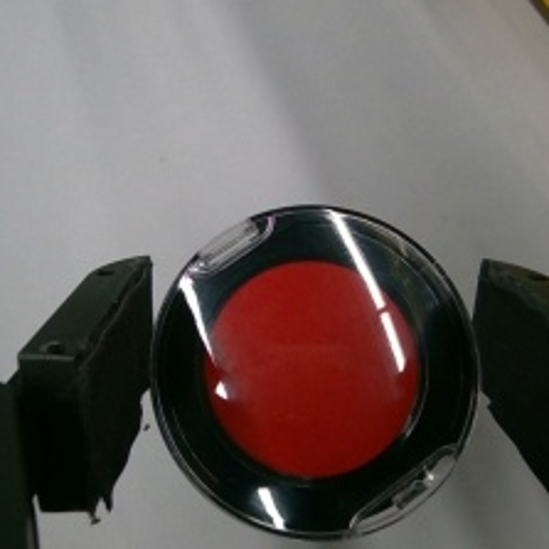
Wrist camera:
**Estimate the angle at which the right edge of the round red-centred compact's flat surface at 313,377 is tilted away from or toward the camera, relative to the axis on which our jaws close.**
4° toward

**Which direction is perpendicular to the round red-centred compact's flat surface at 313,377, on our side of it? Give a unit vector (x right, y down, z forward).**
[-0.04, -0.25, -0.97]

